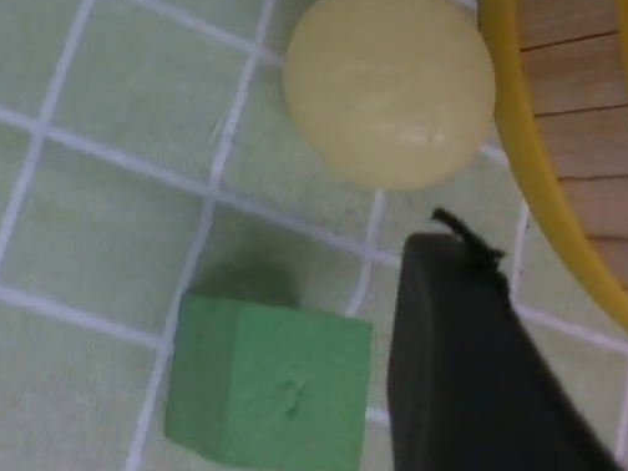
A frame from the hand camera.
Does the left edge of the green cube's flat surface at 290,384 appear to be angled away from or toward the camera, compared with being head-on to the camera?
toward
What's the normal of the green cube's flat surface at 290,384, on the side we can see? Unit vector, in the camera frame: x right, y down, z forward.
x=0.51, y=-0.04, z=-0.86
